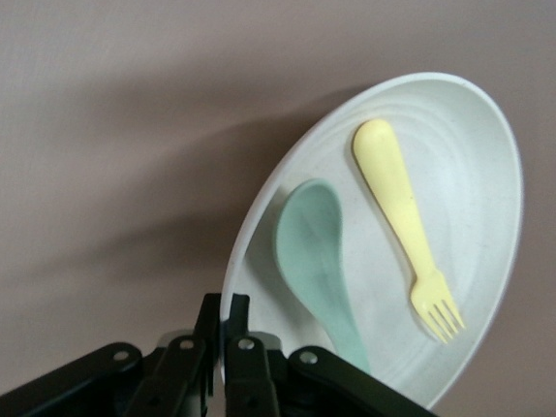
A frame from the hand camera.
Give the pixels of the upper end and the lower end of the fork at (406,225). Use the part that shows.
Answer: (367,121) and (450,341)
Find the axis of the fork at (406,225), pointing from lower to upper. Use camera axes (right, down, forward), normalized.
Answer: [-0.42, -0.79, -0.45]
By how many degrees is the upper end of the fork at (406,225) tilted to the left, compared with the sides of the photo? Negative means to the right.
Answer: 21
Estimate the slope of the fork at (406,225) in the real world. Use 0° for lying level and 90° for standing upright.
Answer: 3 degrees.
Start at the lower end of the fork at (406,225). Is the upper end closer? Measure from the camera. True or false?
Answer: True.
